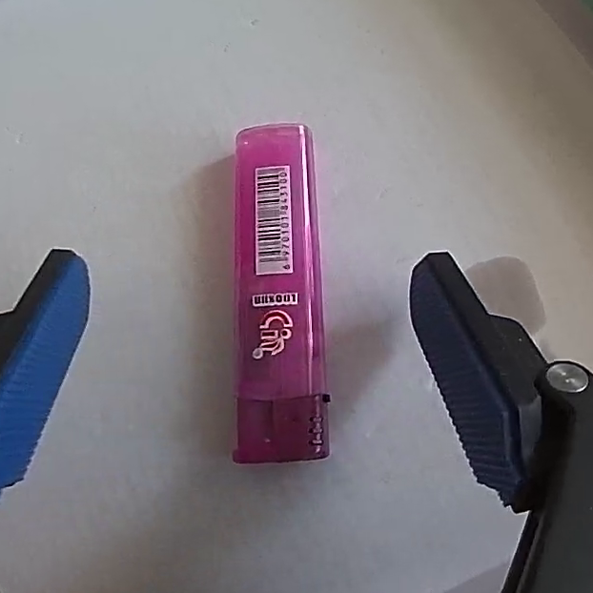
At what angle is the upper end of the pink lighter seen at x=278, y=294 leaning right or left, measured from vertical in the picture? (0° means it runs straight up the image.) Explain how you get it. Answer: Ends: upper x=272, y=124; lower x=282, y=463
Result: left by 2 deg
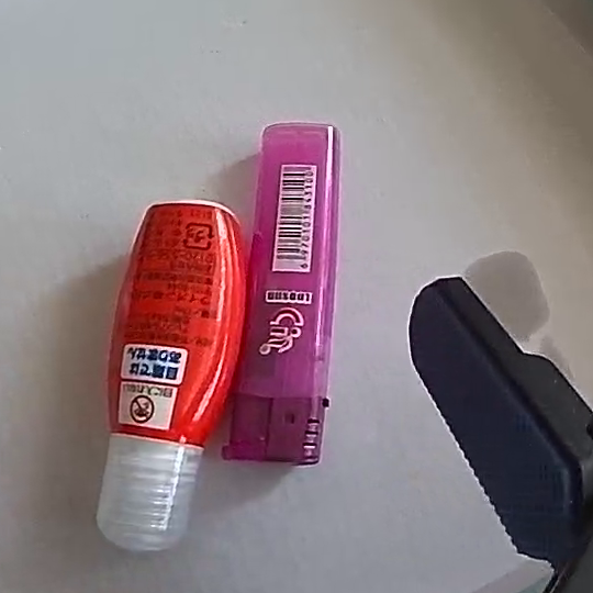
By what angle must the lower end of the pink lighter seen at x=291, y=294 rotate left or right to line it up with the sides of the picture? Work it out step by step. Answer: Ends: lower x=276, y=463; upper x=299, y=123
Result: turn it right by 4 deg
